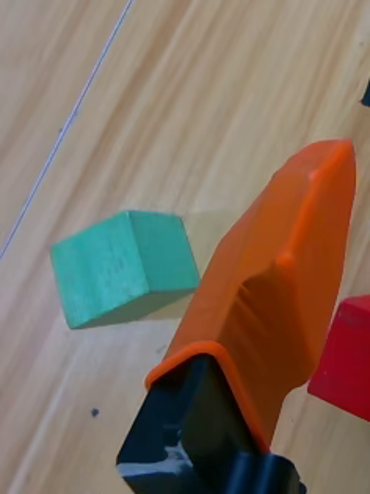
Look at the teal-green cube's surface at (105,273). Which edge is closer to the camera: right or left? right
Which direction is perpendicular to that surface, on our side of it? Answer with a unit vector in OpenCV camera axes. (-0.54, -0.06, -0.84)
